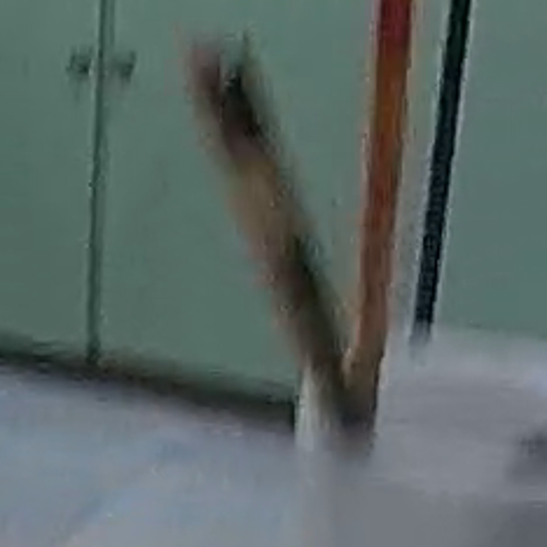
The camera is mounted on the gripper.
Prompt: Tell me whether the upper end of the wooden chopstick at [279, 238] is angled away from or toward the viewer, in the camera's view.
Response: Toward.

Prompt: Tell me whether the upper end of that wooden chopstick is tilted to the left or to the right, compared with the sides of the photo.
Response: Left.

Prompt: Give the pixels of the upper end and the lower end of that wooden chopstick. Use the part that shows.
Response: [204, 40] and [352, 438]

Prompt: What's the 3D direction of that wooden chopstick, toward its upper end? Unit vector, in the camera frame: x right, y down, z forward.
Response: x=-0.27, y=-0.74, z=-0.61

